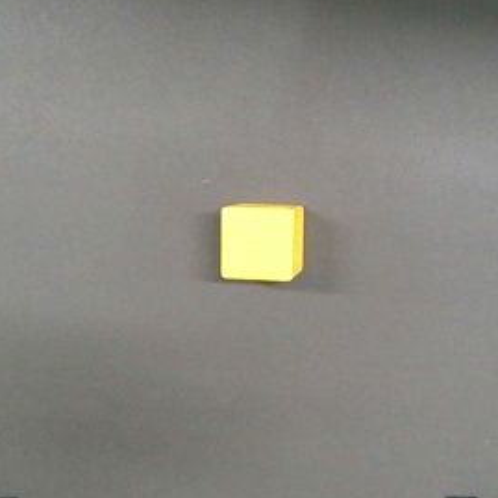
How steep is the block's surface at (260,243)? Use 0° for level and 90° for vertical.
4°
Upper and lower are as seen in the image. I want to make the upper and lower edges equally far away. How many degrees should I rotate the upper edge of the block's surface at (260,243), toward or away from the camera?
turn it away from the camera by 4°
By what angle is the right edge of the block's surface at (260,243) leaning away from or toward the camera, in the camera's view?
toward by 8°
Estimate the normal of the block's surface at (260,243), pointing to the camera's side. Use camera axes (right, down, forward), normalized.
x=-0.15, y=0.07, z=-0.99
